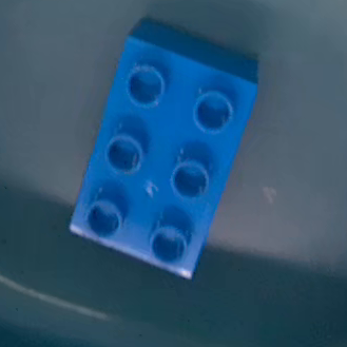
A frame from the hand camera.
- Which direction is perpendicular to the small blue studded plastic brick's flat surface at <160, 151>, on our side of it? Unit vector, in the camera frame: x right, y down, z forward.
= (-0.13, 0.35, -0.93)
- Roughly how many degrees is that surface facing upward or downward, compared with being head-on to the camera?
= 19 degrees down
